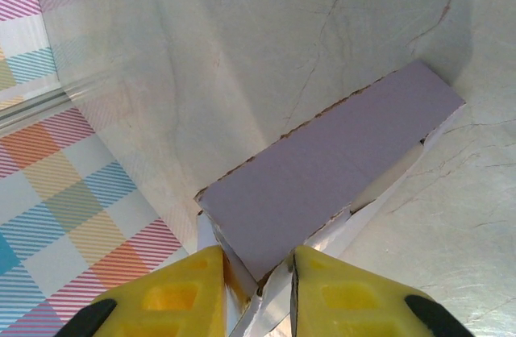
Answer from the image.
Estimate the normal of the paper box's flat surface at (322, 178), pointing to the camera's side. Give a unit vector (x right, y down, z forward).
x=0.26, y=-0.45, z=-0.85
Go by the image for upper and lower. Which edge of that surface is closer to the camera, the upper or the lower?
Lower
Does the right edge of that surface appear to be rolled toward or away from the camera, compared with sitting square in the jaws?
Away
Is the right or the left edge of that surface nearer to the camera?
Left
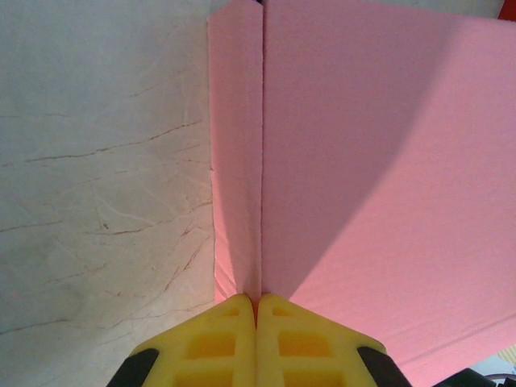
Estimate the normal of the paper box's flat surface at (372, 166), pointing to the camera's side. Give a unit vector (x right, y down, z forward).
x=0.45, y=0.32, z=-0.83
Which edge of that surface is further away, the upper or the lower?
Lower
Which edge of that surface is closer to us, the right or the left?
Left
